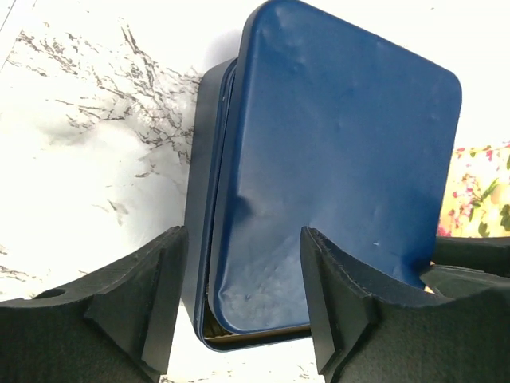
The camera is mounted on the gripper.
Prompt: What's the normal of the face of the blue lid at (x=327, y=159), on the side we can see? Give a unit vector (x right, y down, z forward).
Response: x=0.46, y=0.16, z=-0.87

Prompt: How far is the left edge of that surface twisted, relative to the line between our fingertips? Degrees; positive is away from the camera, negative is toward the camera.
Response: -28

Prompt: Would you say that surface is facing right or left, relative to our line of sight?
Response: right

